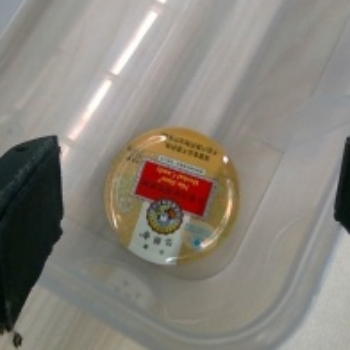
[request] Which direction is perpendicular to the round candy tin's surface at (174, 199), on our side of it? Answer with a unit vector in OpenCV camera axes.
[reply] (0.03, -0.08, -1.00)
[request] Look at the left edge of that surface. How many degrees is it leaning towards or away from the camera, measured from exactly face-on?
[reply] towards by 1 deg
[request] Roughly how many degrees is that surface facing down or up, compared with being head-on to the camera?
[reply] up by 1 deg
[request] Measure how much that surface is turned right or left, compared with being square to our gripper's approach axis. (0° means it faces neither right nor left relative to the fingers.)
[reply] 0 deg
